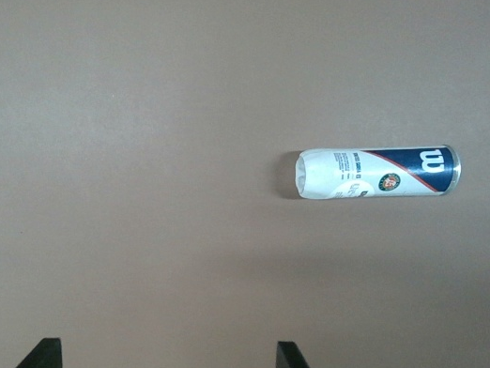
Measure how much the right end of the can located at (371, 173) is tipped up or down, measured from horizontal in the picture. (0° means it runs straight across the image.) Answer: 2° up.
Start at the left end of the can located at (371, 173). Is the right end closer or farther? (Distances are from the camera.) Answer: Farther.
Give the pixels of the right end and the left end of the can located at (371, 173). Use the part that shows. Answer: (460, 169) and (296, 175)
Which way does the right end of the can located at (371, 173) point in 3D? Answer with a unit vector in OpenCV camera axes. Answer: [1.00, -0.03, 0.09]
